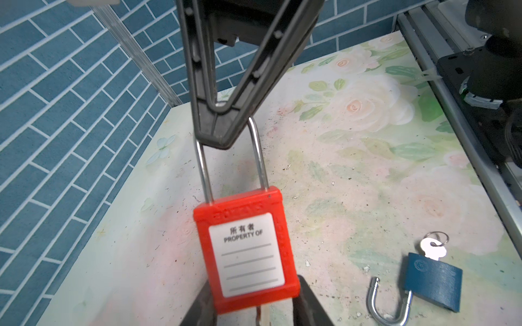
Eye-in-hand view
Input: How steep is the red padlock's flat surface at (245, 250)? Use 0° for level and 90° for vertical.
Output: 41 deg
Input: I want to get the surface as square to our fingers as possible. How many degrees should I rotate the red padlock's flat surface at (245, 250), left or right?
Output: turn it 2 deg right
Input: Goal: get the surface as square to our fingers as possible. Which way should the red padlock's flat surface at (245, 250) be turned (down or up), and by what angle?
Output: turn it 28 deg down
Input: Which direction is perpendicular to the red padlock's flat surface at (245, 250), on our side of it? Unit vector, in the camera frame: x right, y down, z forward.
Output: (0.01, -0.11, -0.99)
